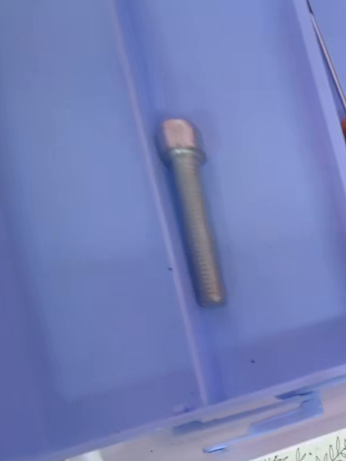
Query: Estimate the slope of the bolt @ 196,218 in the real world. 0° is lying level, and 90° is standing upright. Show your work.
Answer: Ends: lower 214,305; upper 176,118
Axis, upper to lower (right, down, forward): x=0.13, y=0.93, z=-0.35
Up: x=-0.33, y=-0.36, z=-0.87
Result: 4 deg
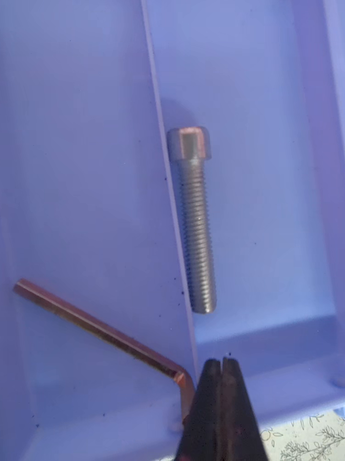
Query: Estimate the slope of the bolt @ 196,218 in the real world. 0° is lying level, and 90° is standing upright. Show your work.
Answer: Ends: lower 203,314; upper 188,127
Axis, upper to lower (right, down, forward): x=0.10, y=0.98, z=0.15
Up: x=0.01, y=0.07, z=-1.00
Result: 5 deg
